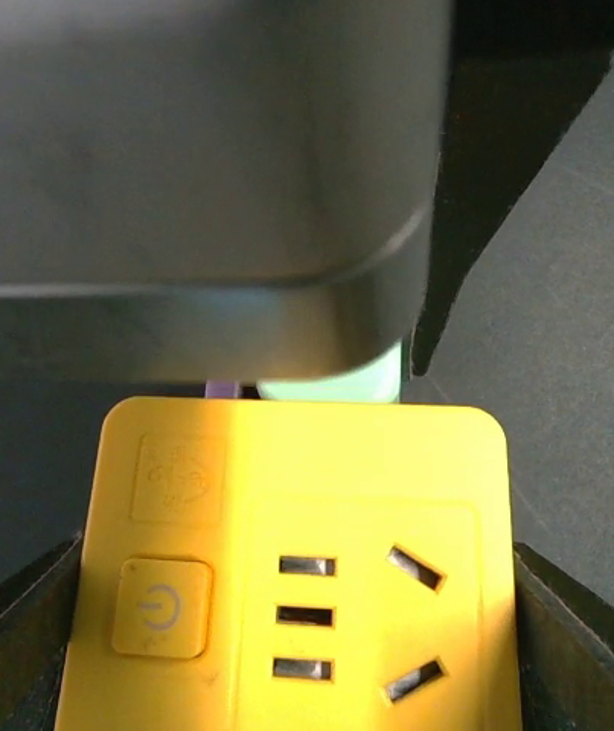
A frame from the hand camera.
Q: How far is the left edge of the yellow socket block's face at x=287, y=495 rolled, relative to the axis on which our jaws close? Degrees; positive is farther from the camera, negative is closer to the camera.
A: 3
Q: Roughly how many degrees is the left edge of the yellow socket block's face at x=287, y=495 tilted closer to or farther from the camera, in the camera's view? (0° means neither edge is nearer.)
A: 3° farther from the camera
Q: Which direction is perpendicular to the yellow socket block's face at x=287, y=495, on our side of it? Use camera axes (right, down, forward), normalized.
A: (-0.03, -0.29, -0.96)
